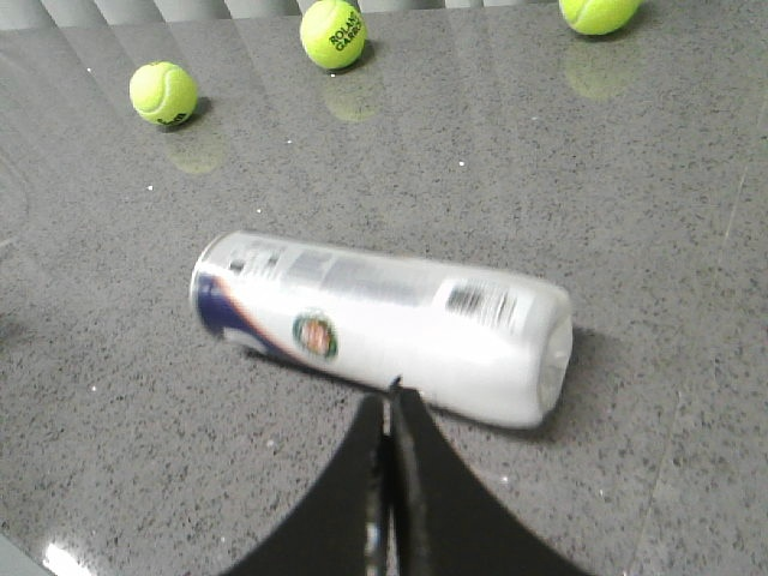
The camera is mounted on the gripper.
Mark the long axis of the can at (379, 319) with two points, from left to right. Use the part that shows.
(193, 273) and (567, 367)
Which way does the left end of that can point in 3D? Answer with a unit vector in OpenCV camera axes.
(-0.87, -0.19, 0.45)
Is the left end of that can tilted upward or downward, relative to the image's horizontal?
Upward
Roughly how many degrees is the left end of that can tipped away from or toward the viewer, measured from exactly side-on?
30 degrees away from the viewer
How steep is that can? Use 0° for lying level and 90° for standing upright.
2 degrees
